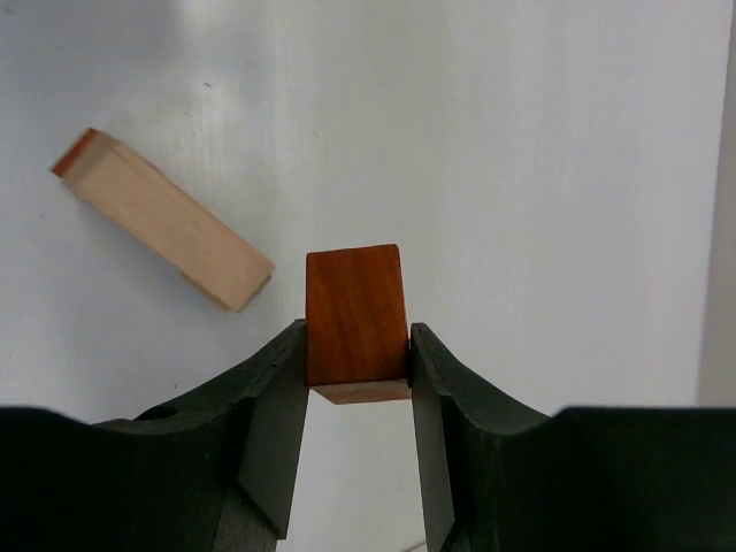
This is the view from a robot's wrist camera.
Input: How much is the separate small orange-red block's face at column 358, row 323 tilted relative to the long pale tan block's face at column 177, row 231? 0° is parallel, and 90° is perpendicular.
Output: 34°
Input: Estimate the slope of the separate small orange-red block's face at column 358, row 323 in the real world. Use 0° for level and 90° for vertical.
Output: 35°
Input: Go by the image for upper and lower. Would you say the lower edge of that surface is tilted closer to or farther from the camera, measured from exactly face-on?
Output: closer to the camera
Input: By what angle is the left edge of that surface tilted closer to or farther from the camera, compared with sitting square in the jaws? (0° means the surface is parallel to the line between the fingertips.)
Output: 0°
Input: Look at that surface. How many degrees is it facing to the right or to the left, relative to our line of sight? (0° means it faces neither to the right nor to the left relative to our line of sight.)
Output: 3° to the left
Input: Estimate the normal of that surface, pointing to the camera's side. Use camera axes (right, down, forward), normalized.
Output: [-0.04, -0.26, -0.97]
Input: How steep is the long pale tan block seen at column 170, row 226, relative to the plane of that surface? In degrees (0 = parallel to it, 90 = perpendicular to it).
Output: 34°
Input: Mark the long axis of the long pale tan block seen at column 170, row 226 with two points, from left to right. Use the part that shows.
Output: column 72, row 144 and column 253, row 296
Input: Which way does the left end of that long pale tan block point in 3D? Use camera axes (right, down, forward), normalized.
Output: [-0.66, -0.65, -0.39]
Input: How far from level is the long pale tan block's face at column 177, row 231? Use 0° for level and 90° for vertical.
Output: 1°
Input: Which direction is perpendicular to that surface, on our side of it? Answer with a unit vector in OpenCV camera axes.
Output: [0.39, 0.15, -0.91]
